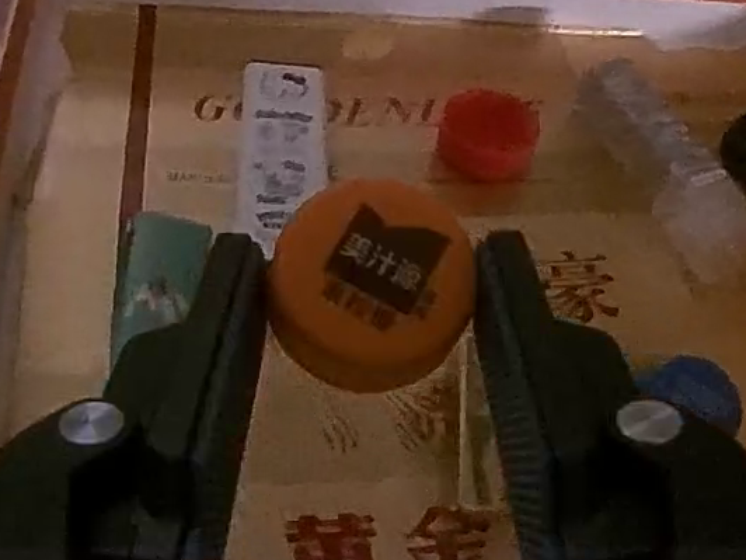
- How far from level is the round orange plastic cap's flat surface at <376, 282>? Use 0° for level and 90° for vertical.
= 12 degrees
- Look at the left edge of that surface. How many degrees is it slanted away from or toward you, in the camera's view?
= toward me by 8 degrees
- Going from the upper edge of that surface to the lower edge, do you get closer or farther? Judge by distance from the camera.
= closer
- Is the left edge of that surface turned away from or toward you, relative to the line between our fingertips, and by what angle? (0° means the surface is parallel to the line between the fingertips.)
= toward me by 6 degrees
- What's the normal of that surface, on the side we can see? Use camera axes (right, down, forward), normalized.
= (0.13, -0.32, -0.94)
